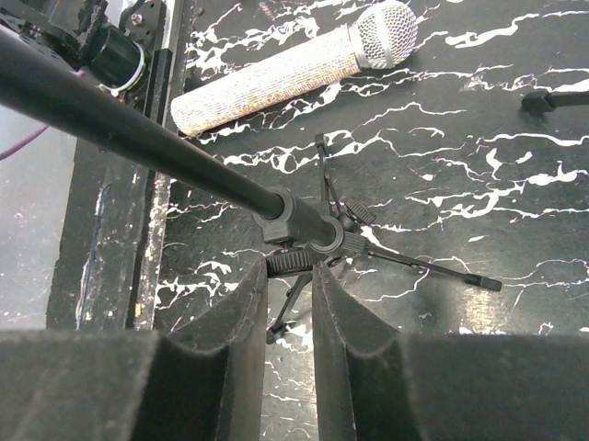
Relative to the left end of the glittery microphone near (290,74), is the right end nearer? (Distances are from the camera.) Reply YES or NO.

YES

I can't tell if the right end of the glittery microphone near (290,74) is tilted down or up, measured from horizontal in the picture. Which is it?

up

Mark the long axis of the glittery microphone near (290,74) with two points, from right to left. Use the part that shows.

(416,24) and (174,121)

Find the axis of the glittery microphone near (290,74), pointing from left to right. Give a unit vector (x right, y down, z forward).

[0.90, -0.21, -0.37]

